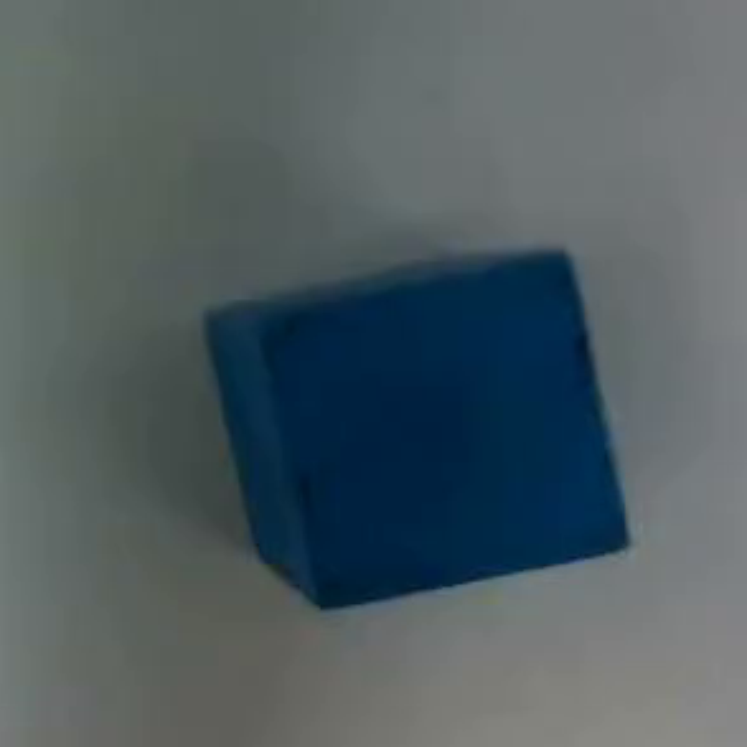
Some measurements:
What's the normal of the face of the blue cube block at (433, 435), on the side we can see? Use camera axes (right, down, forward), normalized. x=0.25, y=0.03, z=-0.97
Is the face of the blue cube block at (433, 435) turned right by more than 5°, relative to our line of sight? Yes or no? yes
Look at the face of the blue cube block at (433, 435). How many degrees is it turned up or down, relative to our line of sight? 4° down
